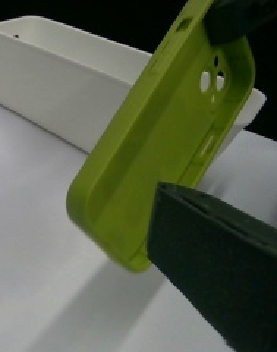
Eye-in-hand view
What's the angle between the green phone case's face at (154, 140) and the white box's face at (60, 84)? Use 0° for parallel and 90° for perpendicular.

85°.

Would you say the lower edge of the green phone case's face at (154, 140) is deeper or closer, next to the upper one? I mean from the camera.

Deeper.

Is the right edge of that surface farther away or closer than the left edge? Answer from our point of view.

Farther away.

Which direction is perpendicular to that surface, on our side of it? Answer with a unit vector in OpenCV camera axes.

[0.88, 0.21, -0.42]

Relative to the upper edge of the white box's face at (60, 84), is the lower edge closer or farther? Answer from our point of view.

Farther.

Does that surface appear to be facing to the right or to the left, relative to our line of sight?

Left.

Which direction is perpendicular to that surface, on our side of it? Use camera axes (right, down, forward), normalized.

[-0.39, 0.46, -0.80]

